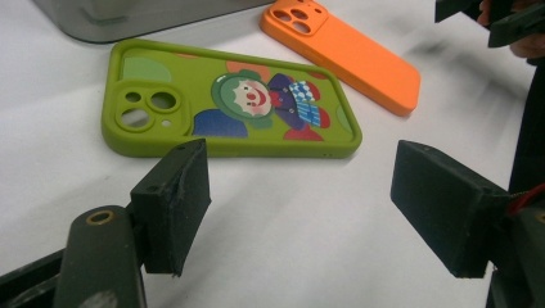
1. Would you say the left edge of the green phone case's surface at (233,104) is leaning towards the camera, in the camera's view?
Yes.
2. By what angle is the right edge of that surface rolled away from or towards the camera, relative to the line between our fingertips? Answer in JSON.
{"direction": "away", "degrees": 20}
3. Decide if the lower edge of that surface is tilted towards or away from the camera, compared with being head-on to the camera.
Towards.
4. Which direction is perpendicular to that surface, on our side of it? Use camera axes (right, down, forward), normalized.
(0.34, -0.54, -0.77)
